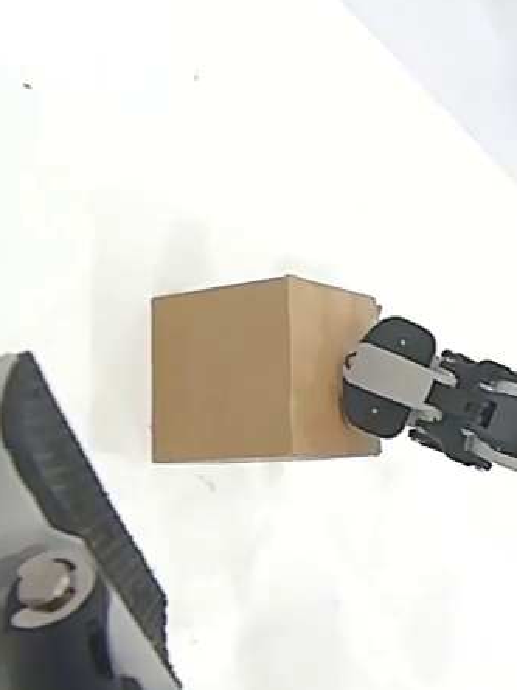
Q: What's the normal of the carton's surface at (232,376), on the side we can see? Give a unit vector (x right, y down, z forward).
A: x=-0.58, y=-0.10, z=-0.81
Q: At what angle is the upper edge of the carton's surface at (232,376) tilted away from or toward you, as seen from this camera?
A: away from me by 4 deg
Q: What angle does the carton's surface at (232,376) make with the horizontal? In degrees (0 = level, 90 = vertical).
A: 88 deg
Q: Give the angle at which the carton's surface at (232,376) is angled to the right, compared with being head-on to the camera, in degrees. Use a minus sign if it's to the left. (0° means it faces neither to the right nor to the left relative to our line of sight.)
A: -38
